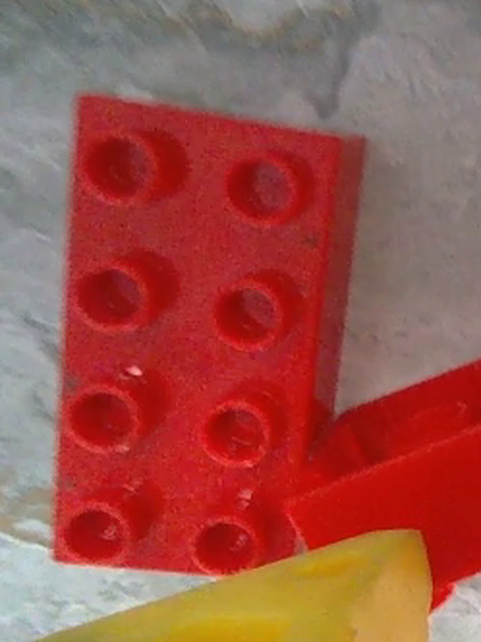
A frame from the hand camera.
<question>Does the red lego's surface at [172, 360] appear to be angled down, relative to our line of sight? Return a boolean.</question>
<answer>true</answer>
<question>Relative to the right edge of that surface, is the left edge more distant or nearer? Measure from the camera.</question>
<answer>more distant</answer>
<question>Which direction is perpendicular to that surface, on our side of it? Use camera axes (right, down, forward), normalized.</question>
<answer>(-0.29, 0.23, -0.93)</answer>
